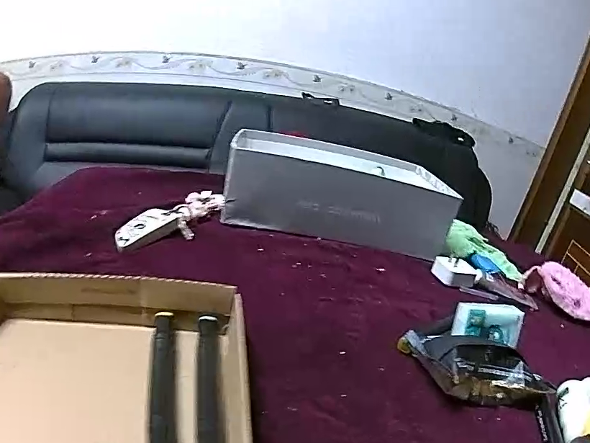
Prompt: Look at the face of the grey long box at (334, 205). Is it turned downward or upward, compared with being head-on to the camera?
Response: Down.

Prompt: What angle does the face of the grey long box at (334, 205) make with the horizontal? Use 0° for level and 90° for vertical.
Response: 88°.

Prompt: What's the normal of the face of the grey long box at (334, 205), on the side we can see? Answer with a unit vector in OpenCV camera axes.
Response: (0.04, 0.36, -0.93)

